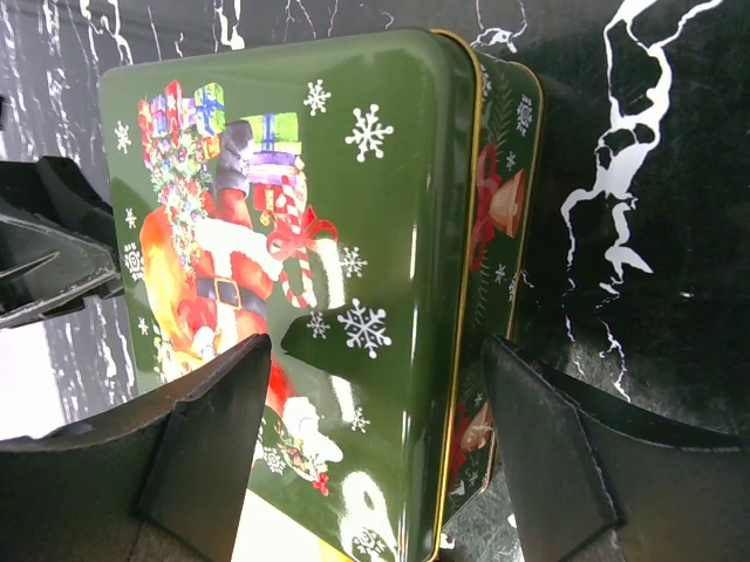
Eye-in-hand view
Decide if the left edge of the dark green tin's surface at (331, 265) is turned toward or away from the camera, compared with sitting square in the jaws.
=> Away.
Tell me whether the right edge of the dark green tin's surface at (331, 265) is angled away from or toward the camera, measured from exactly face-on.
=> Toward.
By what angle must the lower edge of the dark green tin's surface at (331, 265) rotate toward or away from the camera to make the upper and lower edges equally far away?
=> Turn it 14° toward the camera.
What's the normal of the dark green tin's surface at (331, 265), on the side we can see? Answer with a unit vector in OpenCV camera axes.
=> [-0.58, 0.21, -0.79]
